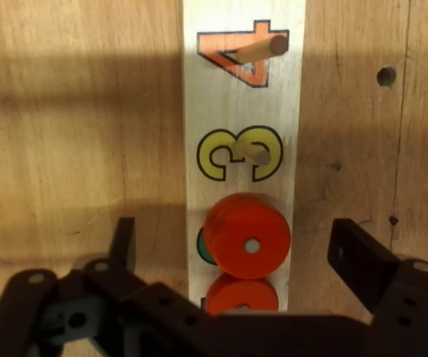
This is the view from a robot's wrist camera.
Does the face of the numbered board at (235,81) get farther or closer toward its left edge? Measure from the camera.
closer

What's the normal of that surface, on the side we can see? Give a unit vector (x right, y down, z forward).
(0.18, 0.23, -0.96)

